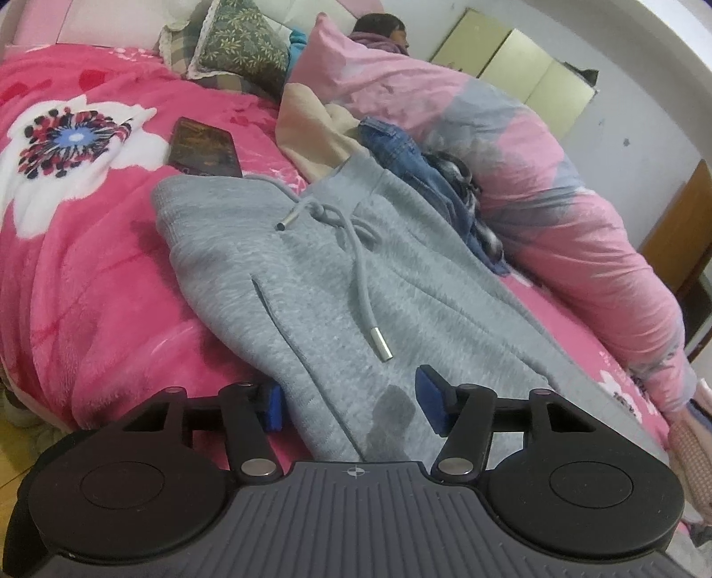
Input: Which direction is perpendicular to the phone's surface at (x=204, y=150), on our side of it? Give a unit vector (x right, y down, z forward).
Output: [0.52, -0.71, -0.47]
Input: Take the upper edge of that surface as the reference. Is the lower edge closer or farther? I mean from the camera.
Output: Closer.
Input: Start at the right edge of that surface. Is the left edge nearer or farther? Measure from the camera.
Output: Nearer.
